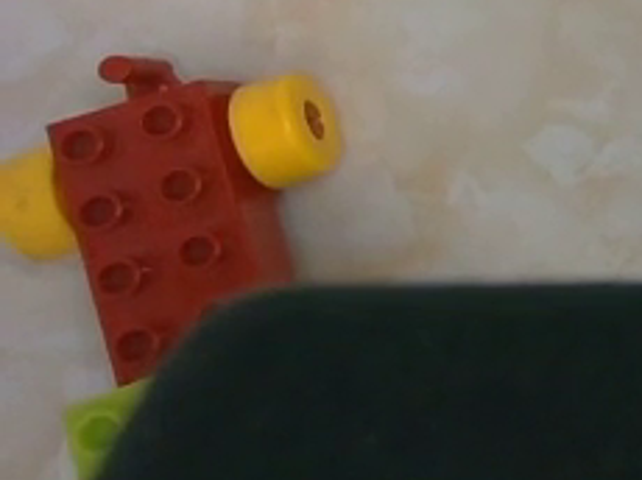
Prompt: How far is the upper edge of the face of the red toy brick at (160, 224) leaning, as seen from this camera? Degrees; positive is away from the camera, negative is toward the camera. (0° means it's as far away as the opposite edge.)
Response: 0

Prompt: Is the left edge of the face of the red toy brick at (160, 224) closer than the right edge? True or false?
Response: false

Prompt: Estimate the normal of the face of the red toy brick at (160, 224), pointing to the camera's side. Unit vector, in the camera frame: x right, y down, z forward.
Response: (-0.33, 0.02, -0.94)

